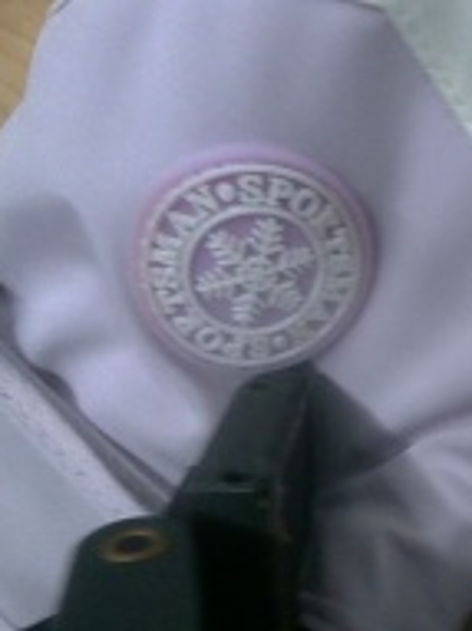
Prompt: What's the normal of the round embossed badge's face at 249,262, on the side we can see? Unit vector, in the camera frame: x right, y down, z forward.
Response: x=-0.32, y=0.16, z=-0.93

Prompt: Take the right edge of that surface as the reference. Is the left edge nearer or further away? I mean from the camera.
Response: further away

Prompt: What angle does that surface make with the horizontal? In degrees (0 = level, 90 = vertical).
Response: 40 degrees

